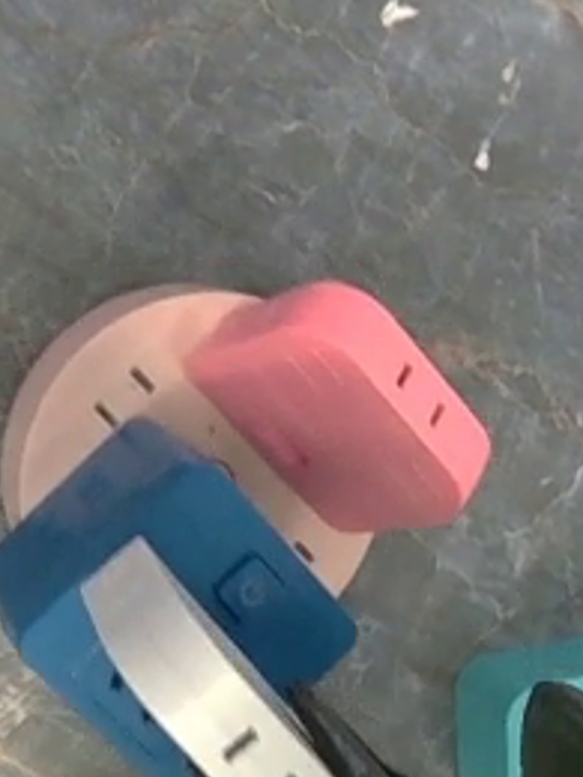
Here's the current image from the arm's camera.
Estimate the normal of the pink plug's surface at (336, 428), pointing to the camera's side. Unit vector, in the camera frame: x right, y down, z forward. [-0.50, 0.66, -0.56]
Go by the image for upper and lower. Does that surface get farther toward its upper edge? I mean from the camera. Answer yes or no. No.
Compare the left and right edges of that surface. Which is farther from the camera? Left.
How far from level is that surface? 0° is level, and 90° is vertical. 66°.
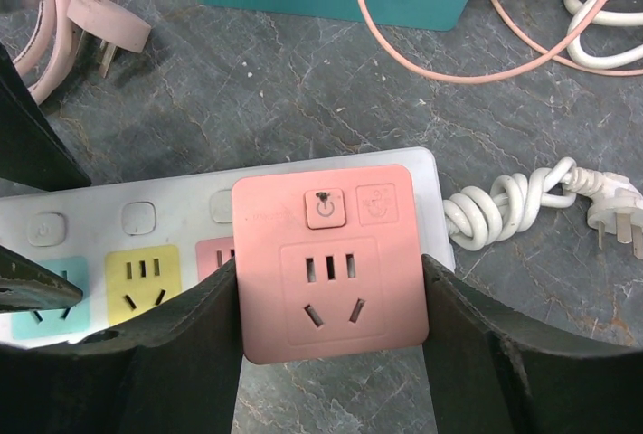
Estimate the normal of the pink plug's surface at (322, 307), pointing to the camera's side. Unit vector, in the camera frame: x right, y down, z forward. [0.03, -0.14, -0.99]
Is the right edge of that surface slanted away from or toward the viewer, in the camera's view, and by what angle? Away by 2°.
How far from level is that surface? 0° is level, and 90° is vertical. 2°.
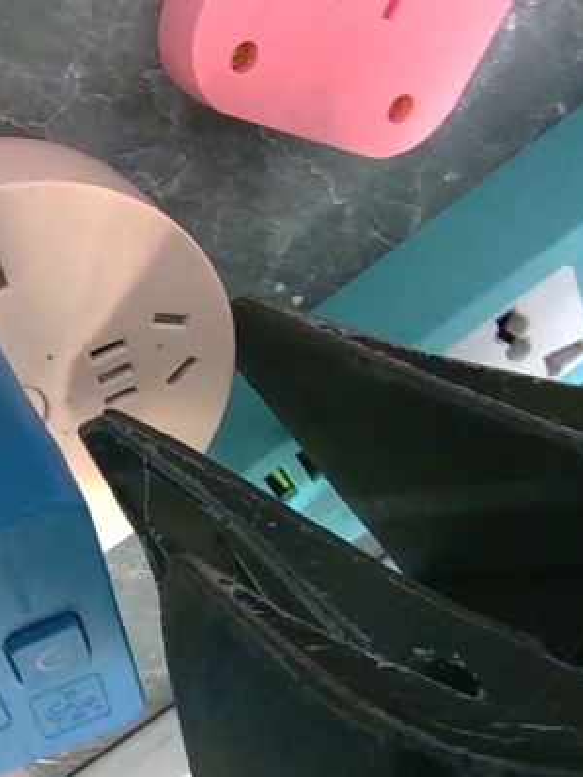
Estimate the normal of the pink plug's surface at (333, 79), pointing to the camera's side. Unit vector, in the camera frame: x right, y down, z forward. [0.50, 0.52, -0.69]
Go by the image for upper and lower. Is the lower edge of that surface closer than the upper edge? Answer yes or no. No.
